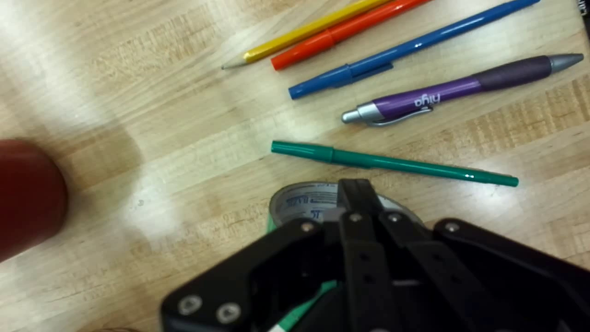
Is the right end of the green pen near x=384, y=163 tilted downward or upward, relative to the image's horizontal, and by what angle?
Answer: 8° down.
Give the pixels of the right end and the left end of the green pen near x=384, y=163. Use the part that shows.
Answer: x=518, y=182 and x=271, y=146
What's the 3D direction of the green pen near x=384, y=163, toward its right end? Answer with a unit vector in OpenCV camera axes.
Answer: (0.99, 0.15, -0.07)
